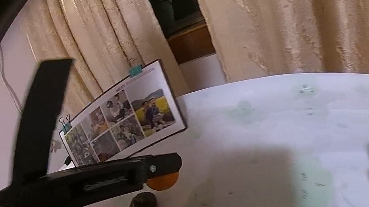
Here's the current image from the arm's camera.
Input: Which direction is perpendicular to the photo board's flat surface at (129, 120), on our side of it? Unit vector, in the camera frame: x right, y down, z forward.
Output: [-0.19, 0.11, -0.97]
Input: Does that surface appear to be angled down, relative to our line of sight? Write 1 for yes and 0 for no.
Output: 1
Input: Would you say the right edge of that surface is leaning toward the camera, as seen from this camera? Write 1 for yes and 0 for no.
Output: 1
